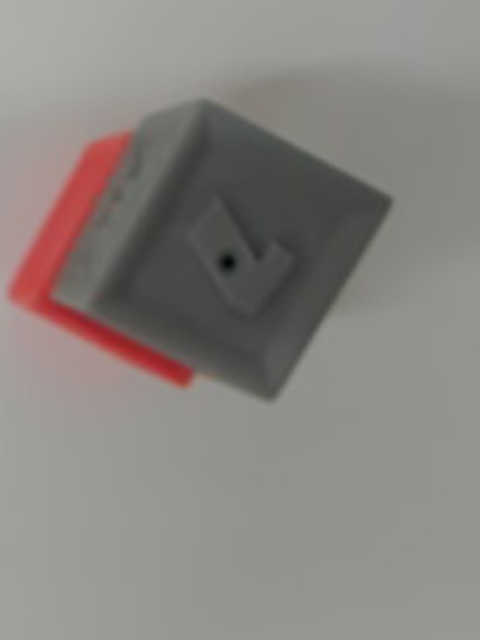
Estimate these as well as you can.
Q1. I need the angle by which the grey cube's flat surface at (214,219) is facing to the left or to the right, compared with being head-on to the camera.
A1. 19° to the right

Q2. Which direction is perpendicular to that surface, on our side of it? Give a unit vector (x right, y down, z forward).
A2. x=0.34, y=0.08, z=-0.94

